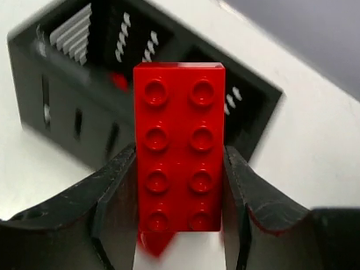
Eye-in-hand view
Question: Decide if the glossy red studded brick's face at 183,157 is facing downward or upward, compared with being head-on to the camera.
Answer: Downward.

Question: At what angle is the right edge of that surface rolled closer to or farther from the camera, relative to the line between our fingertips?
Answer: Farther from the camera by 2 deg.

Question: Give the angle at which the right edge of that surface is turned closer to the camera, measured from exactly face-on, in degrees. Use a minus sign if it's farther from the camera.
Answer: 1

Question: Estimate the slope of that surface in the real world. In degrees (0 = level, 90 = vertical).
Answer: 47 deg.

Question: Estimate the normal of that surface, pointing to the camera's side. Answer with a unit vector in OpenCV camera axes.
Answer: x=-0.02, y=0.28, z=-0.96

